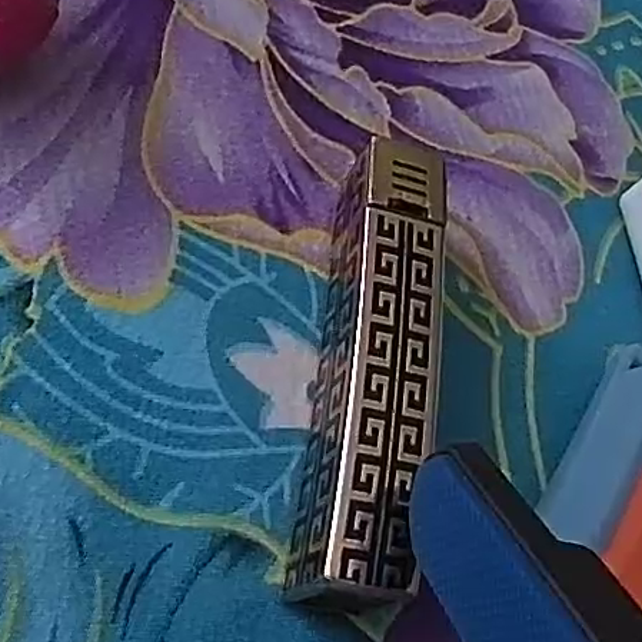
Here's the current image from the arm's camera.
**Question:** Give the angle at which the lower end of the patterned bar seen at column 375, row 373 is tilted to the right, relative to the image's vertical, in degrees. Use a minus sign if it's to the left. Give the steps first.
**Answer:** Ends: lower column 335, row 605; upper column 397, row 138
Result: -8

